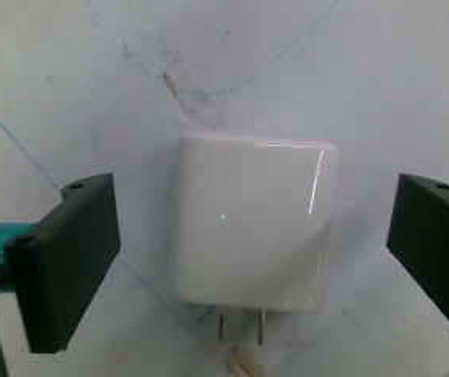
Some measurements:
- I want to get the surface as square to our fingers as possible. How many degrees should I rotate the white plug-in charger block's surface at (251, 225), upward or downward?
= Turn it down by 19 degrees
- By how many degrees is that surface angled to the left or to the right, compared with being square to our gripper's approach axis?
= Left by 2 degrees
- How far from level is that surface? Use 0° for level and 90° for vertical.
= 1 degree
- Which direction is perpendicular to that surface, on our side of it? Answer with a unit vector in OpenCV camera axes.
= [-0.03, -0.02, -1.00]
